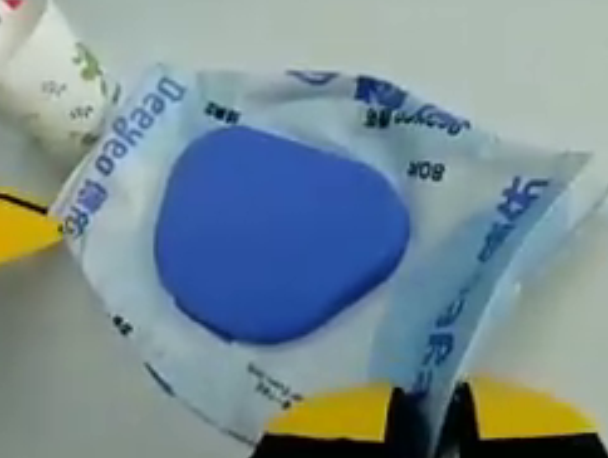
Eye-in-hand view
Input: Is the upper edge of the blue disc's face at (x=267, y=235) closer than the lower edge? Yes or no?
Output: no
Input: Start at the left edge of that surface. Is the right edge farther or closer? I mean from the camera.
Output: closer
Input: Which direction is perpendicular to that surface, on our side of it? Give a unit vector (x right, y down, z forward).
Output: (-0.45, -0.44, -0.78)
